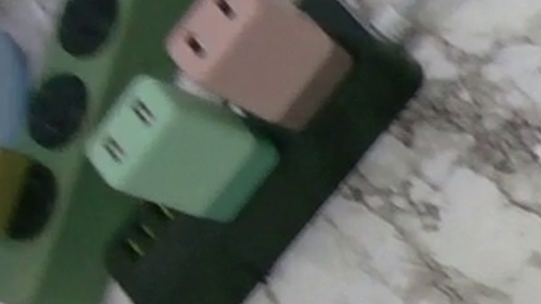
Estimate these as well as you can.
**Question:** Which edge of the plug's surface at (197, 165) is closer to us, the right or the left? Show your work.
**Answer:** Normal (right, down, forward): [0.39, 0.53, -0.75]
Result: The left edge

